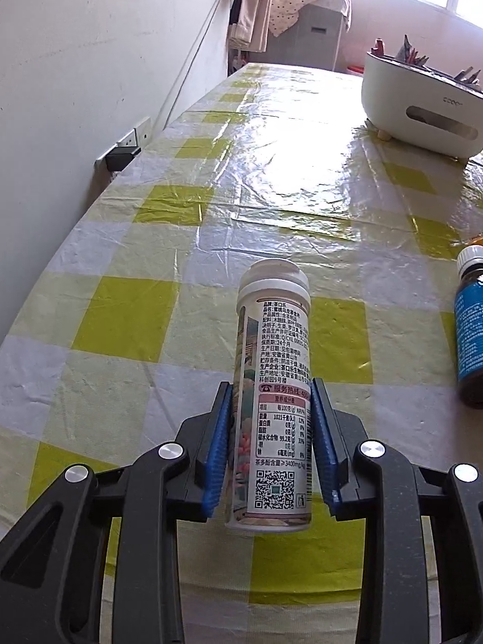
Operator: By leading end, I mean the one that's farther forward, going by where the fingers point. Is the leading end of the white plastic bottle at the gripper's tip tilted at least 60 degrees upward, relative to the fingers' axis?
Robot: No.
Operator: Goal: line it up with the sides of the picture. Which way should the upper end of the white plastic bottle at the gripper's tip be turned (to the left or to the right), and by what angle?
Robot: Turn it 1 degree left.
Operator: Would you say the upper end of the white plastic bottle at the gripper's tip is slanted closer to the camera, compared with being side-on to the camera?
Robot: No.
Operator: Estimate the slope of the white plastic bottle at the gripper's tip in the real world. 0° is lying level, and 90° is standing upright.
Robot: 1 degree.
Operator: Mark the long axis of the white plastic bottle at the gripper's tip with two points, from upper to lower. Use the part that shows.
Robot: column 273, row 258 and column 268, row 532
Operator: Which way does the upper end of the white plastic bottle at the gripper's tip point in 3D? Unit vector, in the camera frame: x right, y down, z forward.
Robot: (0.07, -0.84, 0.54)
